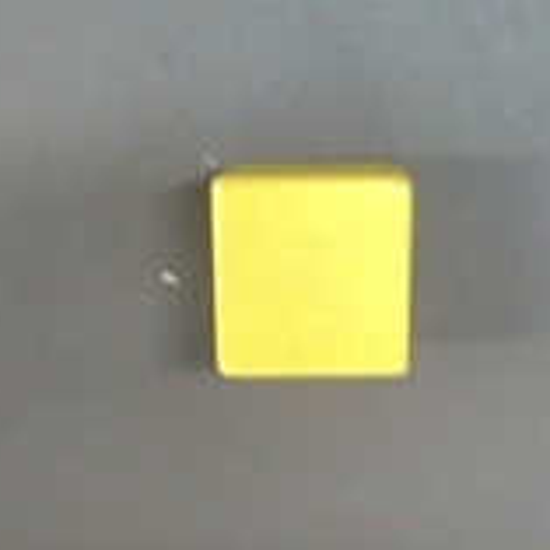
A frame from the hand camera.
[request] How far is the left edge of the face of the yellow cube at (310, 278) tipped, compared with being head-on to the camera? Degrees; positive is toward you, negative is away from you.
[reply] -3
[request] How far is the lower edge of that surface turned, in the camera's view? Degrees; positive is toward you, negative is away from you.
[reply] -6
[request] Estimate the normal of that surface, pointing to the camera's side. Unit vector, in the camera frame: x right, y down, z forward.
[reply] (-0.07, 0.11, -0.99)
